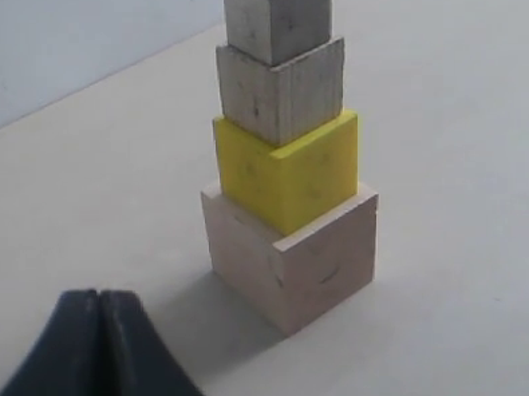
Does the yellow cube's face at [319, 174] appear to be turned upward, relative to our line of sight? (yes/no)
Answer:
No.
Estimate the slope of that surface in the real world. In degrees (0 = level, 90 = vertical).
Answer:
89°.
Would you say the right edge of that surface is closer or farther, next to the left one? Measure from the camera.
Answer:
Farther.
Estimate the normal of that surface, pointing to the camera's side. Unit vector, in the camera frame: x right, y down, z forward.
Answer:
x=0.67, y=0.45, z=-0.59
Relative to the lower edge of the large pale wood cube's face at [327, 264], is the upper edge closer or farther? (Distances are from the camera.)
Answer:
Closer.
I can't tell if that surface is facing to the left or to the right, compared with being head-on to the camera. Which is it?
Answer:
Right.
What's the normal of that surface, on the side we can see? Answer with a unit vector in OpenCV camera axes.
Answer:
x=0.67, y=0.45, z=-0.59
